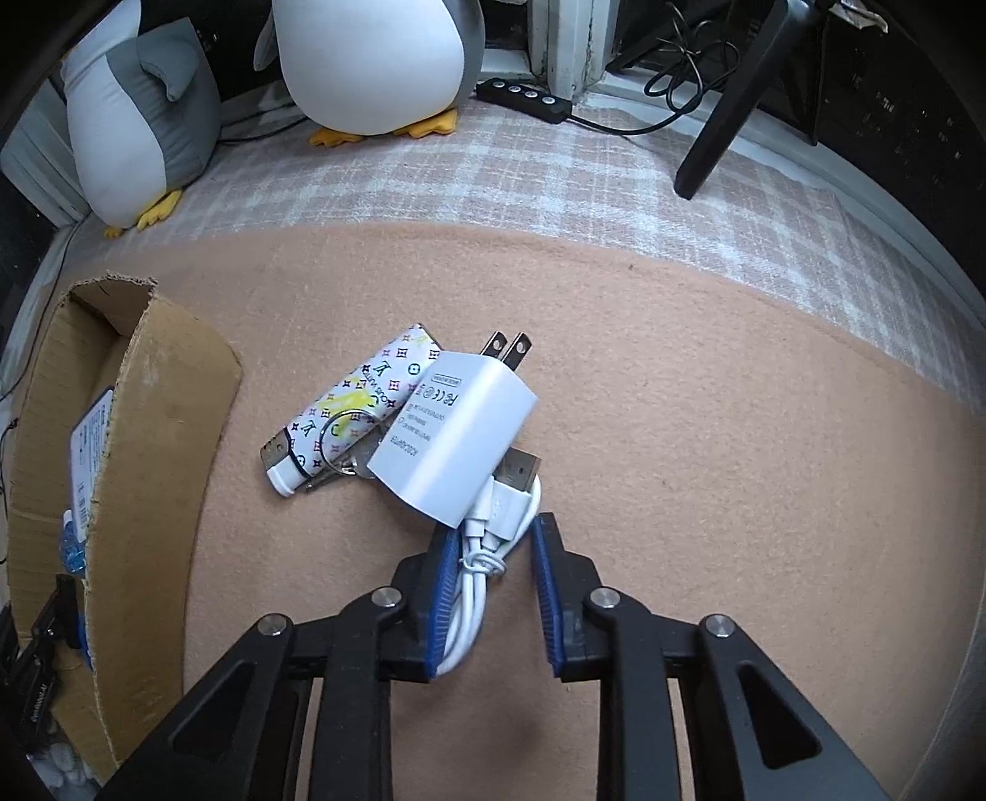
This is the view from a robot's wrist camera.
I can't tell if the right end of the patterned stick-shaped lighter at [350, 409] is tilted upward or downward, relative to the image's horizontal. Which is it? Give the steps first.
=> Ends: right [436, 342]; left [268, 480]
Result: Up.
